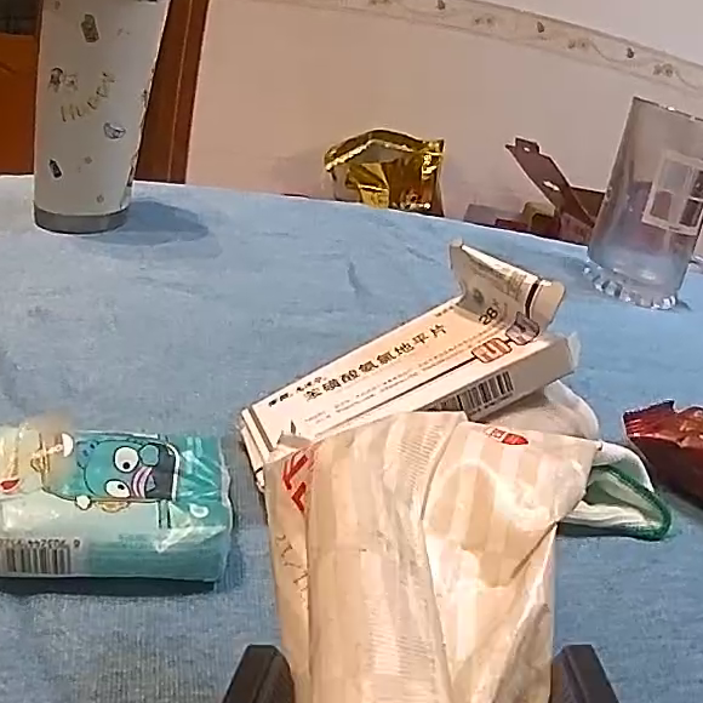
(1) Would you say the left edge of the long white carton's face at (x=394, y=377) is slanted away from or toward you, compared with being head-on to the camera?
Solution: Away.
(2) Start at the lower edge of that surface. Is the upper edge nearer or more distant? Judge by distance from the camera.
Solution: More distant.
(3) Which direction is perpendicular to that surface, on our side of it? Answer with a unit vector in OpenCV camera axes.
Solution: x=-0.32, y=-0.80, z=-0.50
